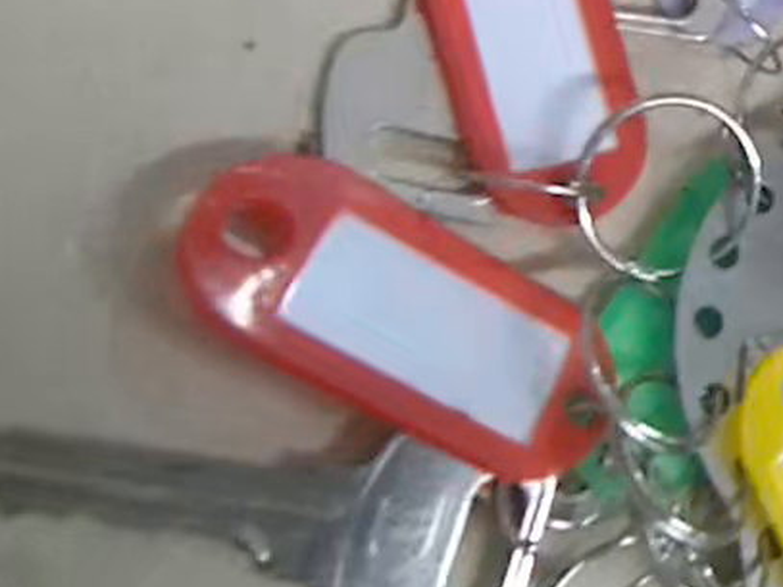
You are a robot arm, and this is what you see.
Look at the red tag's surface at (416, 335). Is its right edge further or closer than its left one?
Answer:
further
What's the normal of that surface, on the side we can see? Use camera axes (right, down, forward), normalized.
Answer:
(0.34, -0.05, -0.94)
